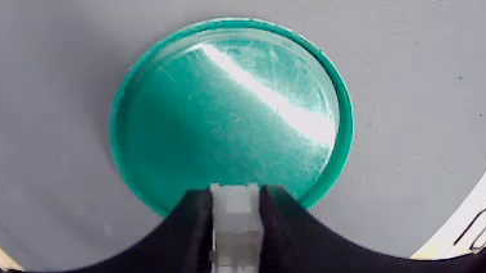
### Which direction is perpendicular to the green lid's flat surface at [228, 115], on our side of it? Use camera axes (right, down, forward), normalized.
(0.09, 0.29, -0.95)

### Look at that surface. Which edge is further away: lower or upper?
Lower

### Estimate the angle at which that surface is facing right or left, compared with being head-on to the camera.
3° right

